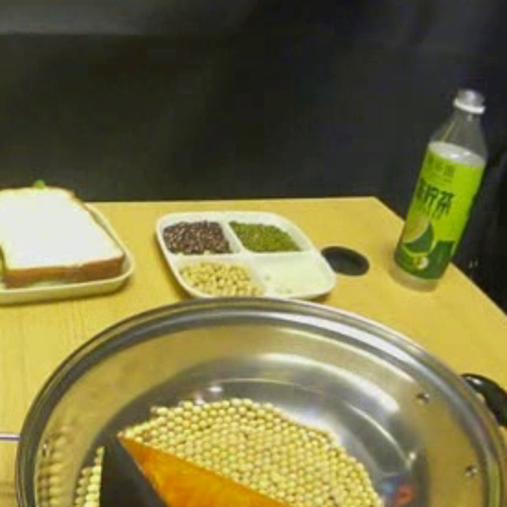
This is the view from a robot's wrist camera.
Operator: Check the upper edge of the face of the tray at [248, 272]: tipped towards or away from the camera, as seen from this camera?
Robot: Away.
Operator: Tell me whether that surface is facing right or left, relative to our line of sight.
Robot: Right.
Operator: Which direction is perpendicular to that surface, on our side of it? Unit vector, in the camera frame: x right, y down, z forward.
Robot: (0.14, -0.86, -0.50)
